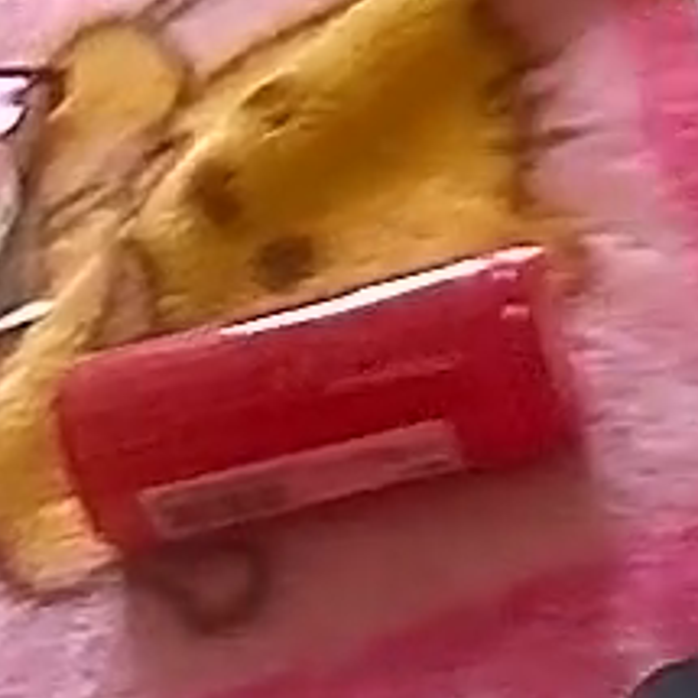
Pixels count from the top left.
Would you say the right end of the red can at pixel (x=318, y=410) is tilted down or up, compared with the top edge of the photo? Up
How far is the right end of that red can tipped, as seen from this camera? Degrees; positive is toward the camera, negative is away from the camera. 14
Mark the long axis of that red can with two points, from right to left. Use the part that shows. (x=570, y=342) and (x=67, y=475)
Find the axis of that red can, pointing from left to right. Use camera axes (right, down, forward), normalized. [0.94, -0.26, -0.22]
